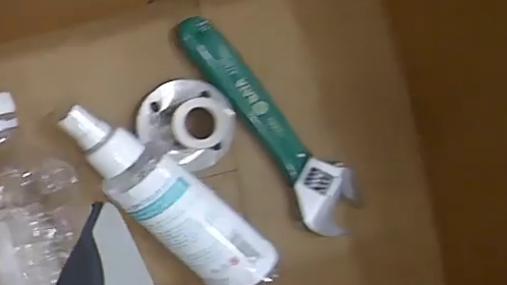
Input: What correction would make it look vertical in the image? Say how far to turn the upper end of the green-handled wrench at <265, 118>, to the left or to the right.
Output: turn it 39° right
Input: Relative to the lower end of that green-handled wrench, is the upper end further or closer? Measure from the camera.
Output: closer
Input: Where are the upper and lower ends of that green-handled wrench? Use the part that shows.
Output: <183, 19> and <351, 230>
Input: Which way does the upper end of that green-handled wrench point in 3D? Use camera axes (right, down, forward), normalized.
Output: x=-0.54, y=-0.79, z=-0.29
